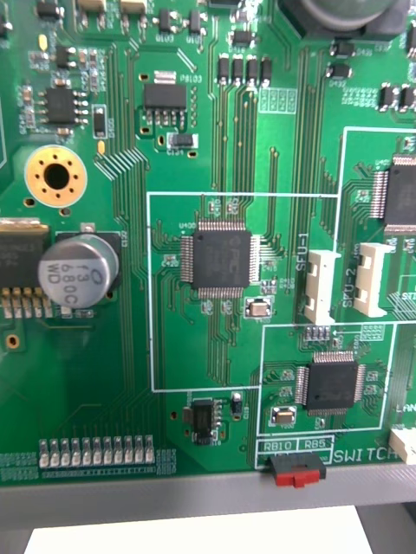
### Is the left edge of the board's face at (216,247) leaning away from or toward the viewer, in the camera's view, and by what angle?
toward by 7°

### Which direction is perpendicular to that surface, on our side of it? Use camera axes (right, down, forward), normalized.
(0.10, 0.22, -0.97)

